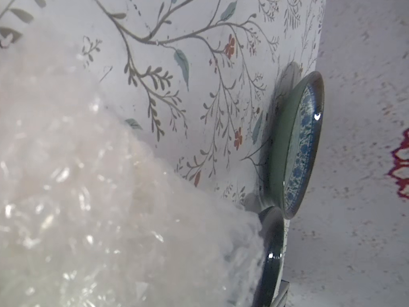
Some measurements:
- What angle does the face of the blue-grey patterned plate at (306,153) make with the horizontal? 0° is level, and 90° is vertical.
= 5 deg
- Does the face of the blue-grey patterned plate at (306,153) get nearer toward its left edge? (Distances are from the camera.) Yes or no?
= yes
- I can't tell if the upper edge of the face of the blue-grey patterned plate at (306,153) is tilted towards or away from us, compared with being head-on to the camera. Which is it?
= towards
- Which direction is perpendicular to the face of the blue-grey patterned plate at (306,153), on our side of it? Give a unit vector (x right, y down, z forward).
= (0.91, 0.14, -0.39)
